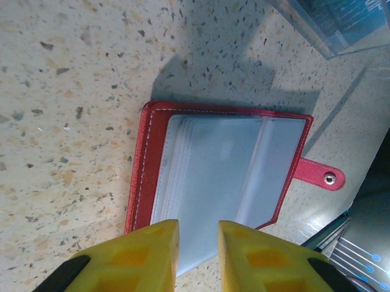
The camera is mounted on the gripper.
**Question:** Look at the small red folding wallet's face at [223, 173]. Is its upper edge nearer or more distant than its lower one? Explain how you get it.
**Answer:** Normal (right, down, forward): (0.70, 0.35, -0.63)
Result: Nearer.

